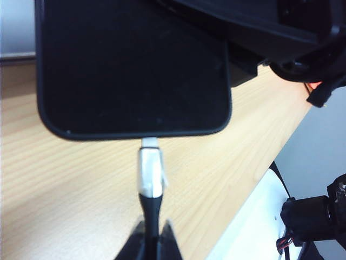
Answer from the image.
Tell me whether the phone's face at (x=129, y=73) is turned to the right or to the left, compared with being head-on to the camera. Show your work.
Normal (right, down, forward): (0.41, -0.04, -0.91)
Result: to the right
